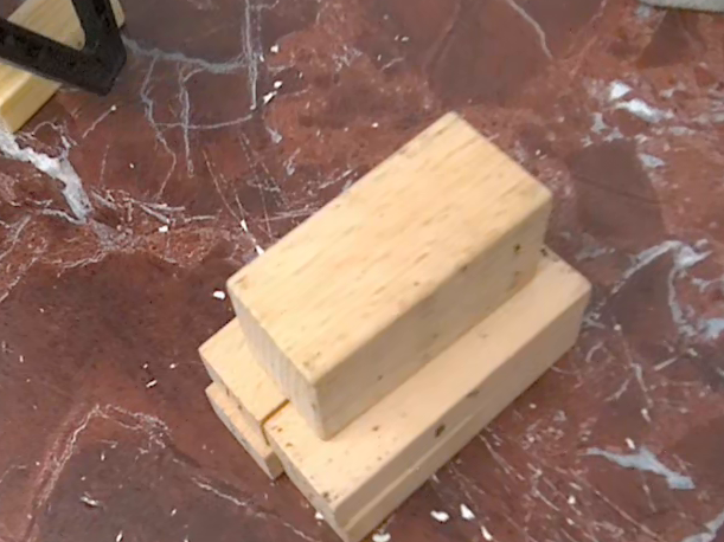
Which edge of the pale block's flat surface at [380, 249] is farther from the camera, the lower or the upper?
Upper.
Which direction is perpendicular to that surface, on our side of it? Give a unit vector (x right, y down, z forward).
x=-0.04, y=-0.52, z=-0.85
